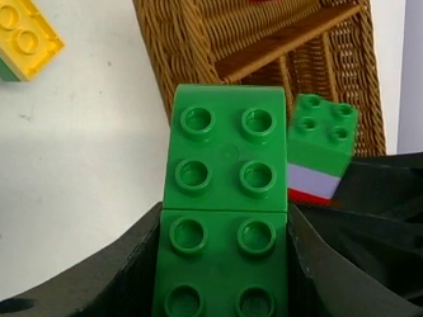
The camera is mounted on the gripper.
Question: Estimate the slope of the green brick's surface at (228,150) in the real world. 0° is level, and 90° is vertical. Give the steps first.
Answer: Normal (right, down, forward): [-0.04, -0.43, -0.90]
Up: [0.75, 0.09, -0.66]
Result: 58 degrees

